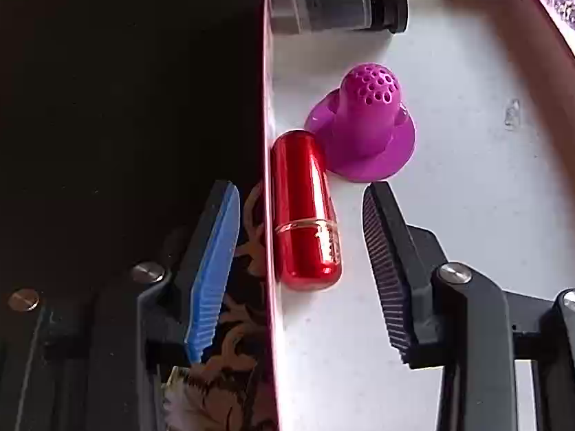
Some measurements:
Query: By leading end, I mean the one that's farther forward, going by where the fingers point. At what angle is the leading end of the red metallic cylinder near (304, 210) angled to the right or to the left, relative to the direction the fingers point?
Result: 5 degrees to the left
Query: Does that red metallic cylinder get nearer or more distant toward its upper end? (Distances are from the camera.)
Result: more distant
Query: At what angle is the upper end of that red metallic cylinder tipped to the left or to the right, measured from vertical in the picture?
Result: 5 degrees to the left
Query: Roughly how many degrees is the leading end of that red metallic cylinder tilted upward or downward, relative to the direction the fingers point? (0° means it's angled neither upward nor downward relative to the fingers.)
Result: 33 degrees upward
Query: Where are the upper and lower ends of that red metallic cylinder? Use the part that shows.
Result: (297, 130) and (312, 289)
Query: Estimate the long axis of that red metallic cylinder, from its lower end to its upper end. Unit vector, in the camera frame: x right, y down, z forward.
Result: (-0.06, -0.92, 0.39)
